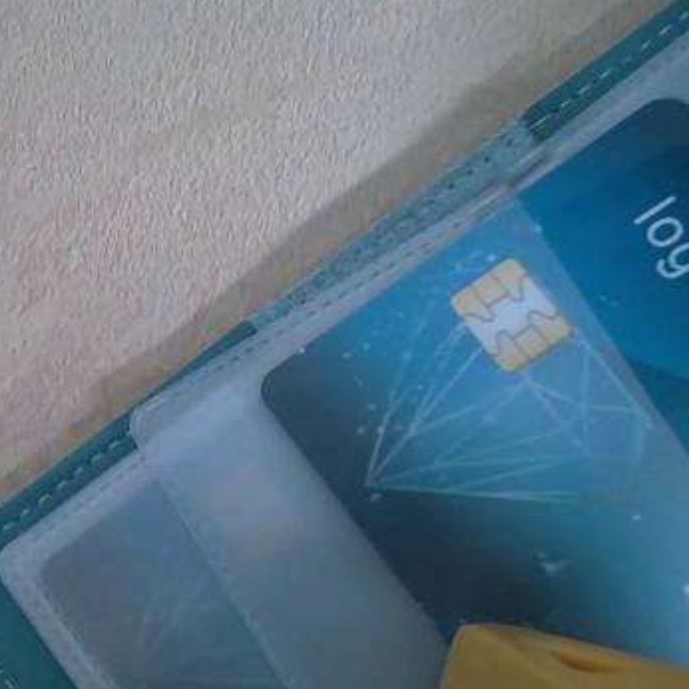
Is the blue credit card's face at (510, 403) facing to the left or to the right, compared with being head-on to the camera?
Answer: right
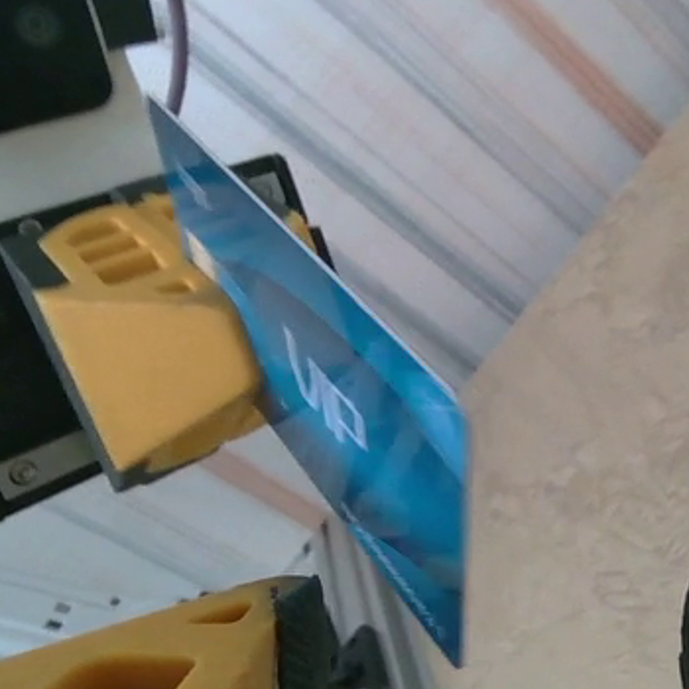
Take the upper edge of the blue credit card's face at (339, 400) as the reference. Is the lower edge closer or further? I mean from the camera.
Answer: further
